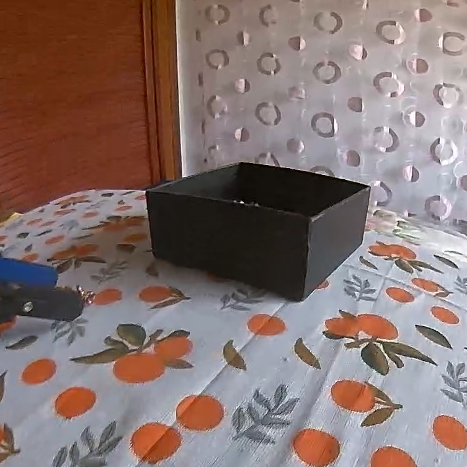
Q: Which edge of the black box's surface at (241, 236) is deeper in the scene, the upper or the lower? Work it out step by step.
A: Normal (right, down, forward): x=-0.55, y=0.32, z=-0.77
Result: lower
